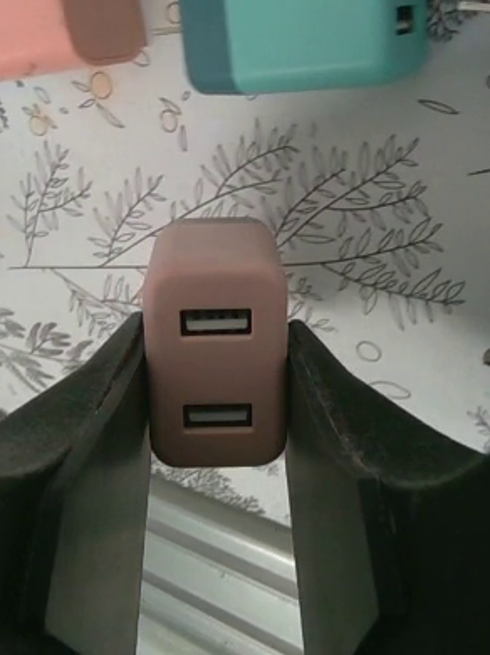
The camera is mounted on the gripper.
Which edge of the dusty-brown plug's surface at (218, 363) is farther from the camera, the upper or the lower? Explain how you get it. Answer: Normal (right, down, forward): (0.03, 0.32, -0.95)
Result: Lower.
